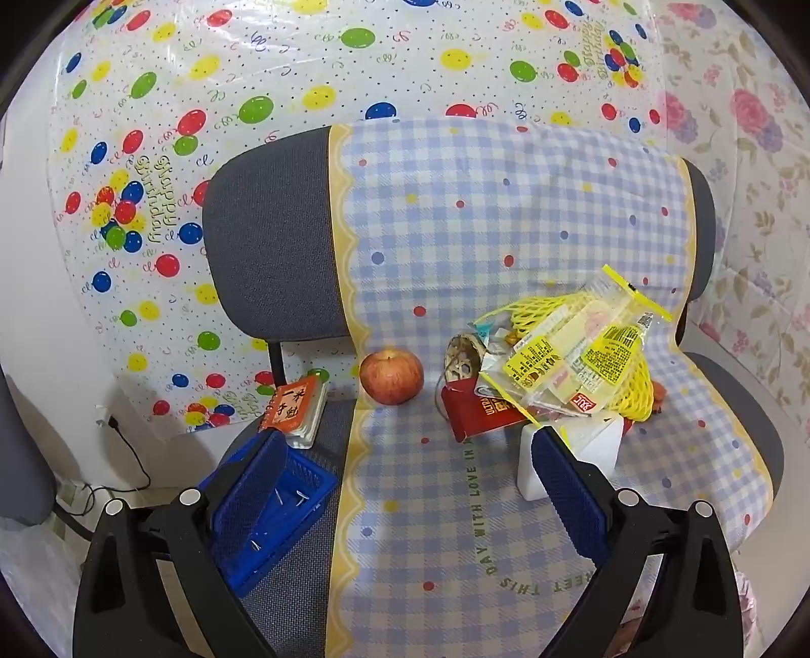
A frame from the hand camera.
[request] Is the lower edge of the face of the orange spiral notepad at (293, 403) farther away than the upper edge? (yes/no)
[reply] no
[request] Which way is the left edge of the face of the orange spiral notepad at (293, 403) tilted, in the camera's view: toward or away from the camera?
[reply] away from the camera
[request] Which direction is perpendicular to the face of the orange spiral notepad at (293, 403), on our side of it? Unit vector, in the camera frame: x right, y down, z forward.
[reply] (-0.36, -0.81, -0.47)
